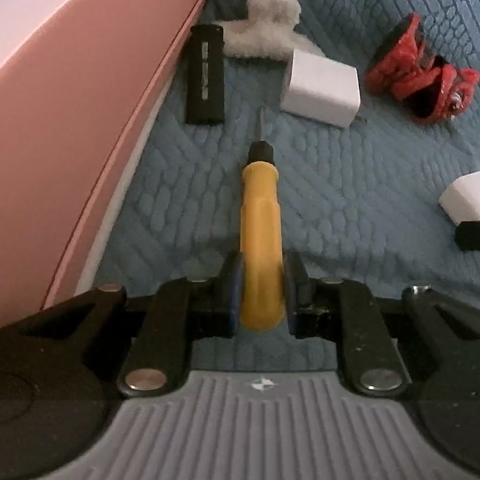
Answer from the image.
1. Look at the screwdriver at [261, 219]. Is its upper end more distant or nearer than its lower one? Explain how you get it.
Ends: upper [258, 107]; lower [264, 330]
Axis, lower to upper (right, down, forward): (0.02, -0.70, 0.72)
Result: More distant
